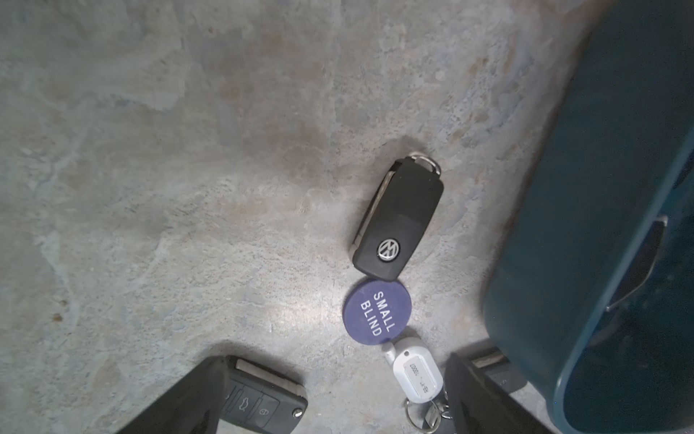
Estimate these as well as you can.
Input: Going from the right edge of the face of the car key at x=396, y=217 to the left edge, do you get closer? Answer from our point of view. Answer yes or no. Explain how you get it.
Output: Normal (right, down, forward): x=0.14, y=0.17, z=-0.98
Result: Yes.
